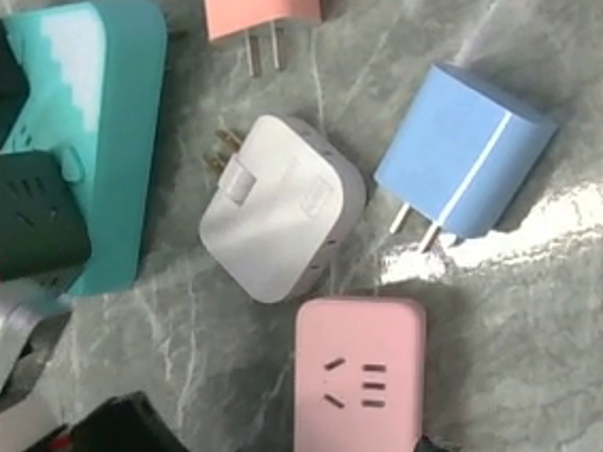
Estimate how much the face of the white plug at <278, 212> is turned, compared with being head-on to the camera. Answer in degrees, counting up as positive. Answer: -3
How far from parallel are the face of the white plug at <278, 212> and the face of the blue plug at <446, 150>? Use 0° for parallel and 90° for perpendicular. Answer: 0 degrees.
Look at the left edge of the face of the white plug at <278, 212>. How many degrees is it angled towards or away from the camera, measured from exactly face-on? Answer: Away from the camera by 37 degrees.
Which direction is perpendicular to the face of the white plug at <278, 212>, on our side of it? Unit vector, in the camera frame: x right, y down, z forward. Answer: [-0.59, 0.05, -0.81]
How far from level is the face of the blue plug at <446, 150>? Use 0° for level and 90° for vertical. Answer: 1 degree.
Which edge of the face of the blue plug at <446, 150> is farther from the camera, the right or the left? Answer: The left edge.
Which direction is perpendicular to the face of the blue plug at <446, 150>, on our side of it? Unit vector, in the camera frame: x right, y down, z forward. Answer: [-0.58, 0.06, -0.81]
